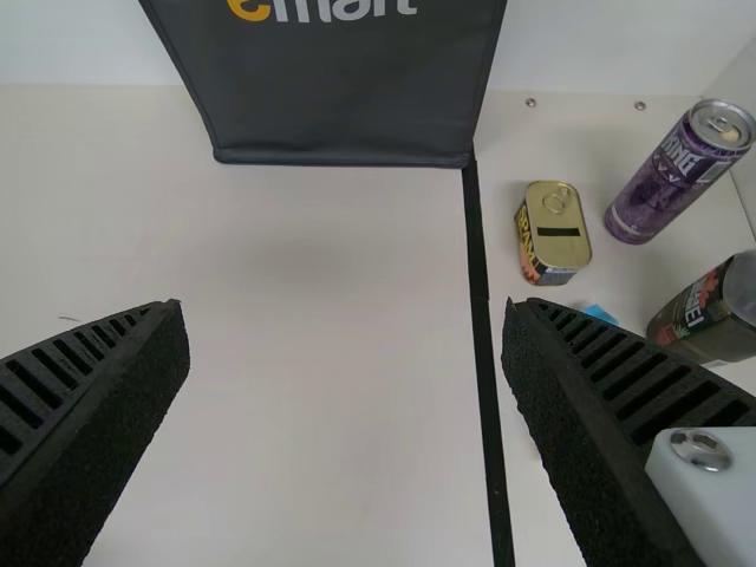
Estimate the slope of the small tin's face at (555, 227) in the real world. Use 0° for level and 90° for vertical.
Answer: 1 deg
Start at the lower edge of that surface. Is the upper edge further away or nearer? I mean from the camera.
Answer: further away
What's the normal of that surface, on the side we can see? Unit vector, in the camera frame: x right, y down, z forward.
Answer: [0.01, -0.43, -0.90]
